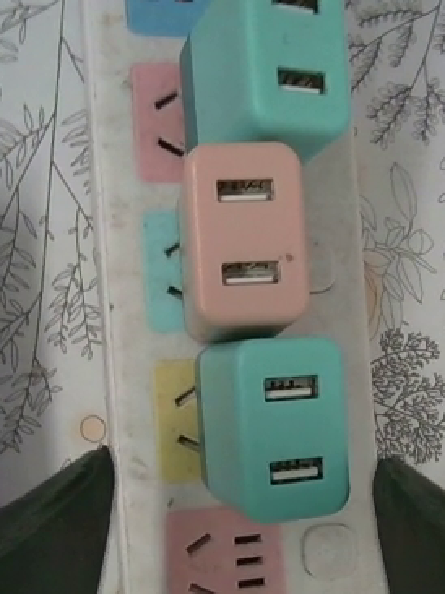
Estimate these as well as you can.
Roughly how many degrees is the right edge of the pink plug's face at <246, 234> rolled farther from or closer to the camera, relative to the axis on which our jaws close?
9° farther from the camera.
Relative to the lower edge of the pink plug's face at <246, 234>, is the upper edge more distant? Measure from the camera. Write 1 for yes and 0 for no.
1
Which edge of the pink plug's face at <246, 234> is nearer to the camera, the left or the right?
The left edge.
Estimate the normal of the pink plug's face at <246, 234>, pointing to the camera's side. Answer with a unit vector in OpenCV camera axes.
(0.11, -0.14, -0.99)
